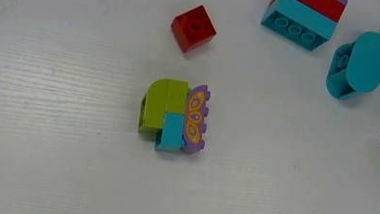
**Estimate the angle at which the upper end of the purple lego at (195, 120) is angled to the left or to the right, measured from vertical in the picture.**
To the right by 6°.

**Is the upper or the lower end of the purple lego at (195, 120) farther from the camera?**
The upper end.

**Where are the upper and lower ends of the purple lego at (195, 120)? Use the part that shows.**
(199, 84) and (192, 154)

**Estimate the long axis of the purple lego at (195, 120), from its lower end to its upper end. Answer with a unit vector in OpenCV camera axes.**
x=0.08, y=-0.96, z=0.27

